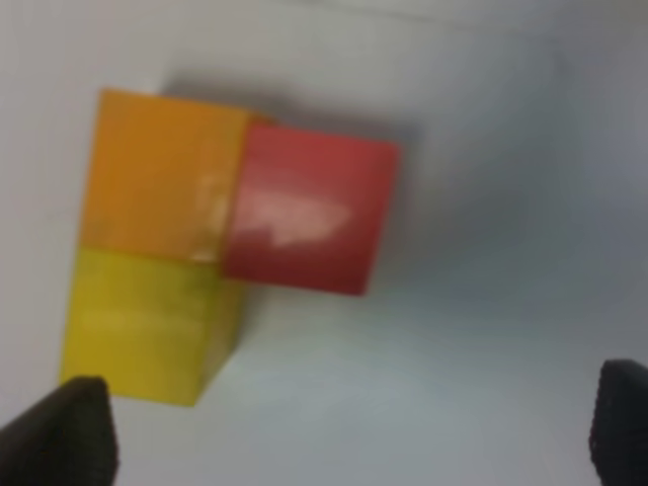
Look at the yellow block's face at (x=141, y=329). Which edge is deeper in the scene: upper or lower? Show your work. Normal (right, down, forward): (-0.07, 0.08, -0.99)
Result: lower
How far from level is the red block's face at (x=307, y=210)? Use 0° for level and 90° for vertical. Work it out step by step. Normal (right, down, forward): (-0.04, 0.11, -0.99)
Up: (-0.08, 0.14, -0.99)
Result: 3°
